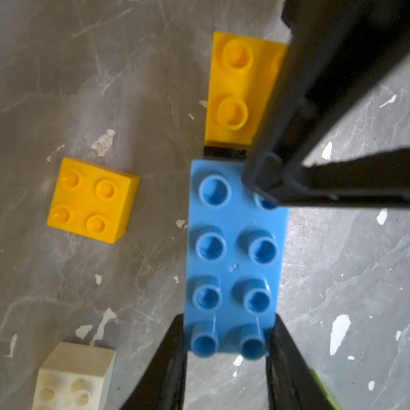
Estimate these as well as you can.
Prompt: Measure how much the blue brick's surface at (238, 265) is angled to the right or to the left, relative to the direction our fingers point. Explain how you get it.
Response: Normal (right, down, forward): [-0.05, 0.20, -0.98]
Fingers: [0.06, -0.48, 0.88]
Result: 1° to the right

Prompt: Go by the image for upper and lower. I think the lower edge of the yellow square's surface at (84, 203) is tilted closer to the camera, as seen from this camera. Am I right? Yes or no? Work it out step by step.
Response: Normal (right, down, forward): [0.05, 0.16, -0.99]
Result: no

